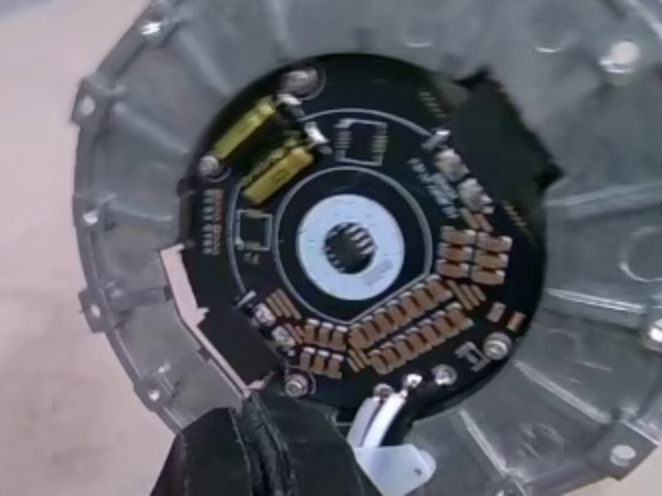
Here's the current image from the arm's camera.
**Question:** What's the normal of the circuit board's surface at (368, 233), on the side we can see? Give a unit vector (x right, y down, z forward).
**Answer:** (-0.29, 0.27, -0.92)

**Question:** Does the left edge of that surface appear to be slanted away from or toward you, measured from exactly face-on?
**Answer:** Away.

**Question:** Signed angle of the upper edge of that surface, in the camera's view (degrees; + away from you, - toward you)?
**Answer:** -15

